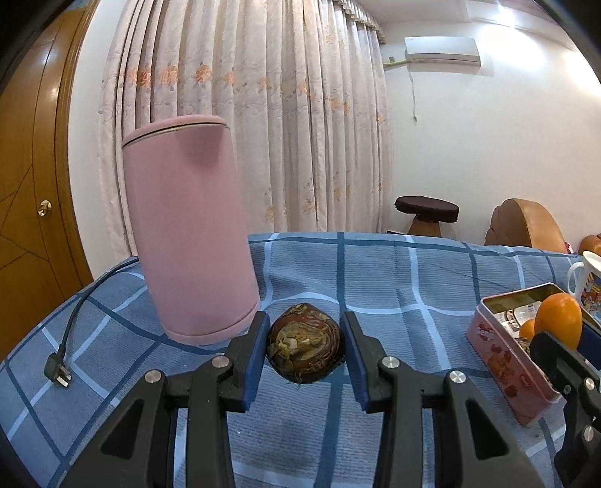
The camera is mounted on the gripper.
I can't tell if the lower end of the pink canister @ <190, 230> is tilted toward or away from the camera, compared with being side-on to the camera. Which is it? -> away
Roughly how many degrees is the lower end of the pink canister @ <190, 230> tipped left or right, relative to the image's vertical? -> 13° right
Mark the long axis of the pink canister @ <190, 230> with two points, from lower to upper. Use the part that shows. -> <224, 341> and <173, 117>
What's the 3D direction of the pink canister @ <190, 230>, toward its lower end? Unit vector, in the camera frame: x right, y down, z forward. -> (0.08, 0.93, 0.36)
